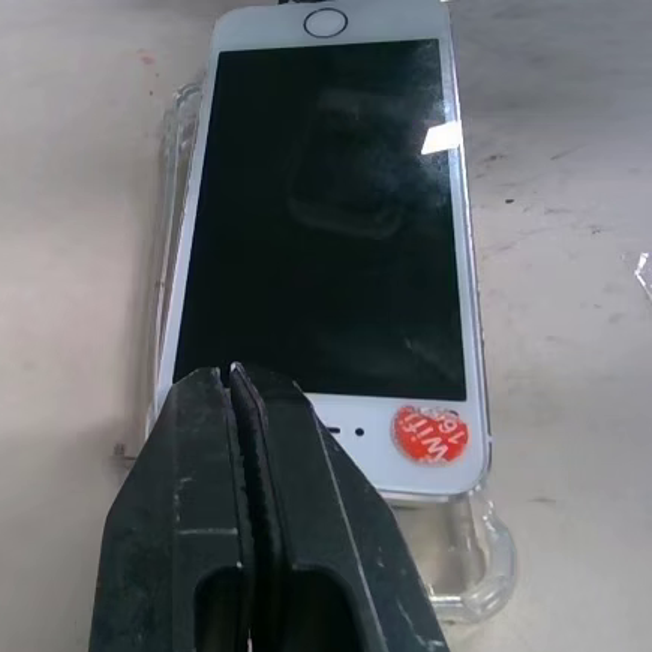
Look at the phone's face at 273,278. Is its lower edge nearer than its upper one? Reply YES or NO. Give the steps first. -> Normal (right, down, forward): x=0.01, y=-0.51, z=-0.86
Result: YES
